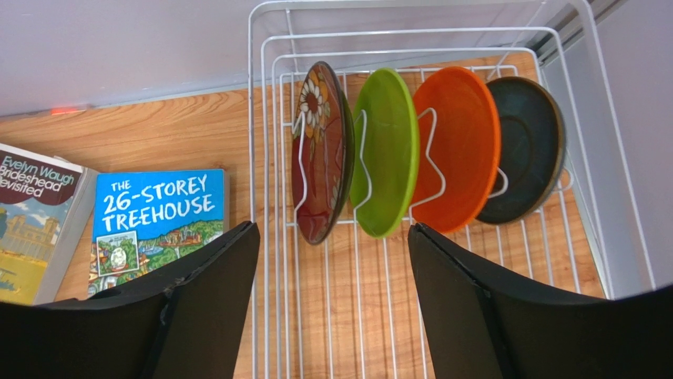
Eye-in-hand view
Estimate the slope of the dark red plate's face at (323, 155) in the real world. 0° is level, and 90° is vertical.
71 degrees

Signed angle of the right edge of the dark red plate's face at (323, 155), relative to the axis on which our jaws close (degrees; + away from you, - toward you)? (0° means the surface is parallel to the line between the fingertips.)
-66

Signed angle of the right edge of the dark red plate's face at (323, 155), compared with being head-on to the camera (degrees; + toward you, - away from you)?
69

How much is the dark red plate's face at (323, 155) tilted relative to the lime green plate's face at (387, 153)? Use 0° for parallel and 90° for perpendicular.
7 degrees

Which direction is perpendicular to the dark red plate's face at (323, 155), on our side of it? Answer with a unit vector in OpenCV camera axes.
(-0.92, -0.02, -0.40)

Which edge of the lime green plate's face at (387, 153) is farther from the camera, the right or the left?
The left edge

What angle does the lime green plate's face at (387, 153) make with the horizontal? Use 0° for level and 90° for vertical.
78 degrees

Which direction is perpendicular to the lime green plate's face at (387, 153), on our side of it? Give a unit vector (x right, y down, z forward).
(-0.96, -0.02, -0.29)

